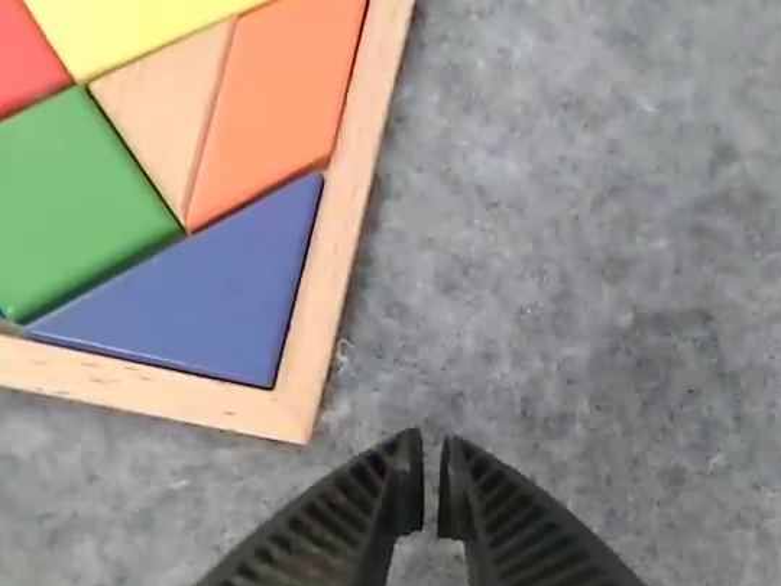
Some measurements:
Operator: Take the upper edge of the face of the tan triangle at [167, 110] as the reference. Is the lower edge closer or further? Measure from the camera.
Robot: closer
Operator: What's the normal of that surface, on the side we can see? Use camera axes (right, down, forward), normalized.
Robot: [0.09, -0.25, -0.96]
